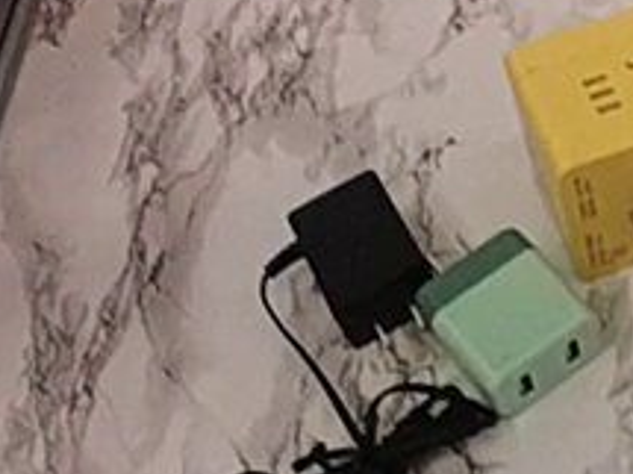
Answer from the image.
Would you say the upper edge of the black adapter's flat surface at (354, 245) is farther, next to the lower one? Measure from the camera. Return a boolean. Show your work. Normal (right, down, forward): [-0.36, -0.52, -0.78]
Result: true
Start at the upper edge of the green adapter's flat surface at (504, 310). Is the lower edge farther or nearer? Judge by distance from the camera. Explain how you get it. Normal (right, down, forward): [-0.32, -0.53, -0.78]
Result: nearer
